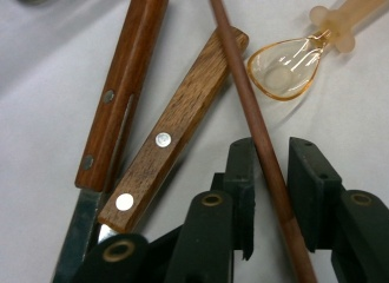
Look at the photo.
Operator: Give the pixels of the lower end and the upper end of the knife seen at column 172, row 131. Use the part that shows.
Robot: column 113, row 230 and column 227, row 40
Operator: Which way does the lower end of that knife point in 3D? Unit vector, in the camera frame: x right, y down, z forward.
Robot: x=-0.48, y=0.86, z=-0.16
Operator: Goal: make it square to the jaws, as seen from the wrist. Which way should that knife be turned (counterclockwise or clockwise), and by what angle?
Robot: Turn it 30 degrees CCW.
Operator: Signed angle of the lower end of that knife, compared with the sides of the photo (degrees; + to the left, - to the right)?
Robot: 31
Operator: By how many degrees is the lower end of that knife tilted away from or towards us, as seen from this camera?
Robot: 10 degrees towards.
